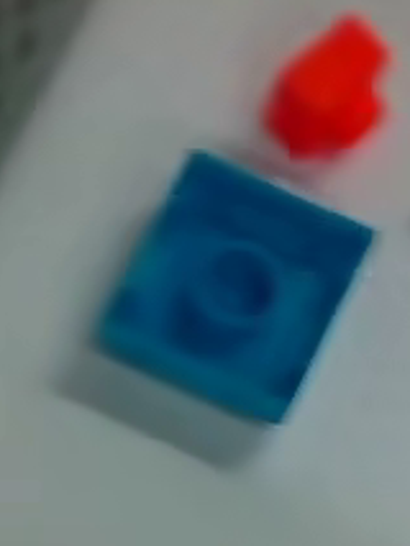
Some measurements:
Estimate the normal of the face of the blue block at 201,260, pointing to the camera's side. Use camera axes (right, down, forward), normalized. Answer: [0.08, -0.41, -0.91]
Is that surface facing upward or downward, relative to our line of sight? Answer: upward
